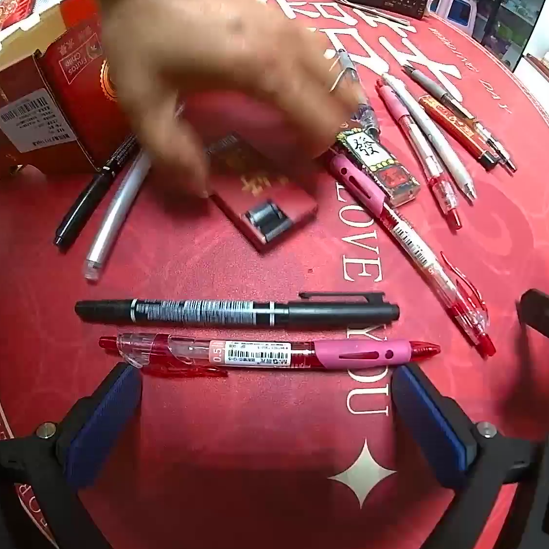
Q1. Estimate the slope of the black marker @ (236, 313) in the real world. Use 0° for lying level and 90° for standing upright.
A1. 1°.

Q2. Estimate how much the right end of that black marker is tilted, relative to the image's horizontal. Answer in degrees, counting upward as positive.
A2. 0

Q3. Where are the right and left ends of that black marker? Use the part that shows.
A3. (399, 309) and (75, 311)

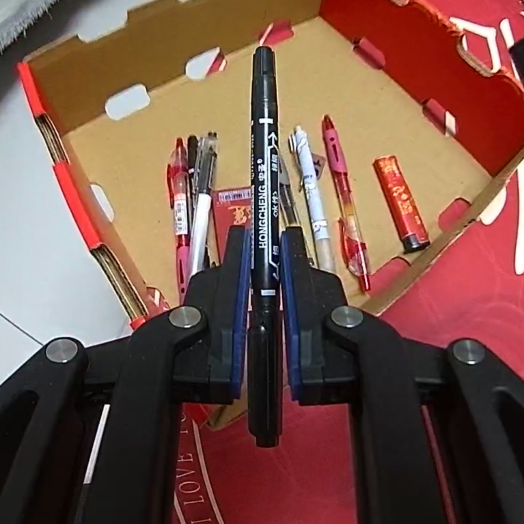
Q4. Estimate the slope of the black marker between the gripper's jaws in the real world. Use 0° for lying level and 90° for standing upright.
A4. 9°.

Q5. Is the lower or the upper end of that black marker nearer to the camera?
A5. Lower.

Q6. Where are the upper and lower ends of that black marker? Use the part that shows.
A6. (263, 46) and (266, 446)

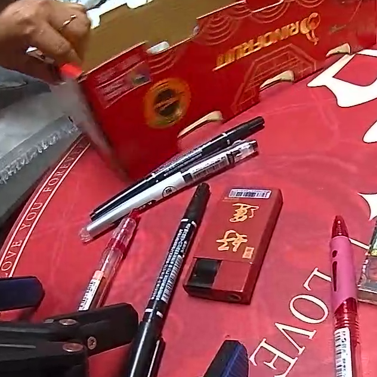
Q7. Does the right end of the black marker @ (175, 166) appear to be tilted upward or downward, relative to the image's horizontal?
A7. Up.

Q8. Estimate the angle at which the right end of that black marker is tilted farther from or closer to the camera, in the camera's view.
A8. Farther by 6°.

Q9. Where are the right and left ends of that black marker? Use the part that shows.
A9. (264, 121) and (90, 217)

